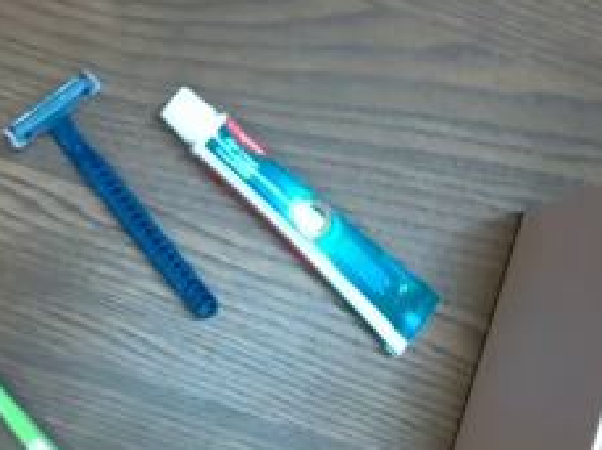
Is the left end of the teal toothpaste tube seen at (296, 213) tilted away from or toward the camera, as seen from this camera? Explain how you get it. Ends: left (171, 98); right (421, 330)
Axis, right to left (right, down, forward): (-0.72, -0.67, -0.17)
Result: toward
